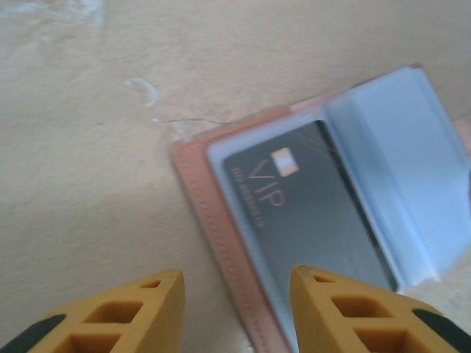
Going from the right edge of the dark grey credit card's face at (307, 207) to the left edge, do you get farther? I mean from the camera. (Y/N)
N
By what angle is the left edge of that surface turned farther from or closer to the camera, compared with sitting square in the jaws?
closer by 18 deg
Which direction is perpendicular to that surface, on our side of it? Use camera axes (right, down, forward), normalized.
(0.31, -0.16, -0.94)
